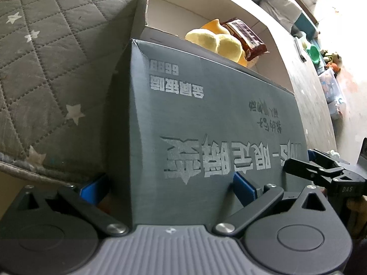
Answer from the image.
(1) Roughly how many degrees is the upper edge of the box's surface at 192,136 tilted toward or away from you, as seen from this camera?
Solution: away from me by 11°
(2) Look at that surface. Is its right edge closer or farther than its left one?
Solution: farther
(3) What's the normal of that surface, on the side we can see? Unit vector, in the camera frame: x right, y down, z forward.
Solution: [0.49, -0.16, -0.86]
